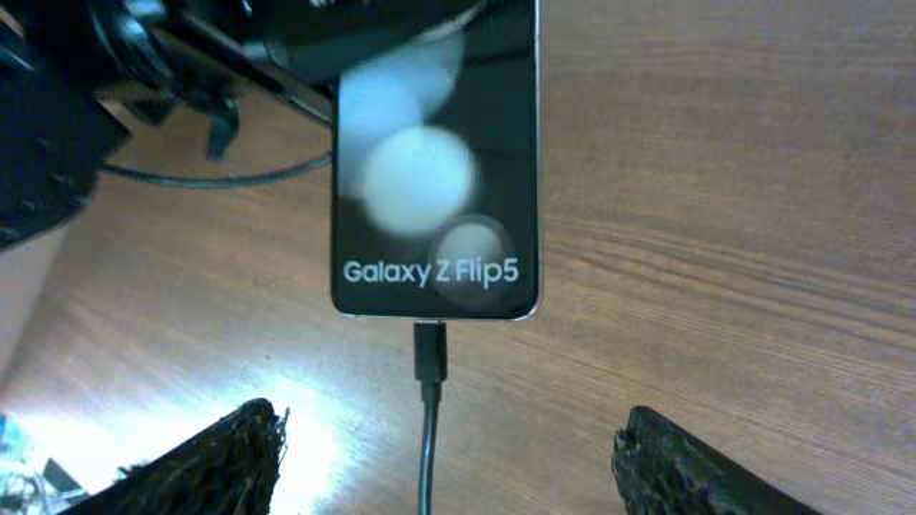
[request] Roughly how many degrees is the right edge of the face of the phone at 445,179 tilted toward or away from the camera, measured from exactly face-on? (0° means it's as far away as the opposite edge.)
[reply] Toward by 20°.
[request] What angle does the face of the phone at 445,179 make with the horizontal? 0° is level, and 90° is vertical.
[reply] 14°.
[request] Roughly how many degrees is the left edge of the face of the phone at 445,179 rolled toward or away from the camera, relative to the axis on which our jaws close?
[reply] Away by 19°.
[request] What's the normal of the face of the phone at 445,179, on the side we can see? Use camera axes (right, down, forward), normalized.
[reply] [-0.32, -0.04, -0.95]
